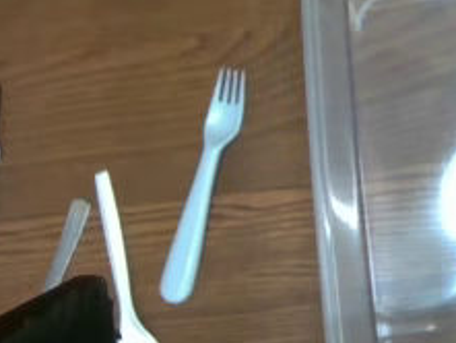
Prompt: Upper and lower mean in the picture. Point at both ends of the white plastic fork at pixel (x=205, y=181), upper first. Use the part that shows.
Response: (x=237, y=69) and (x=170, y=302)

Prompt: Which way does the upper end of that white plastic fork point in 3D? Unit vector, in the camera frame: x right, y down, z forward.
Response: x=0.24, y=-0.96, z=0.11

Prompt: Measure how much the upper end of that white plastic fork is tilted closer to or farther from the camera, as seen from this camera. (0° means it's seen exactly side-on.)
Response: 5° farther

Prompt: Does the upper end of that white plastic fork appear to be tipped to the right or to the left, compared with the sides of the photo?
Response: right

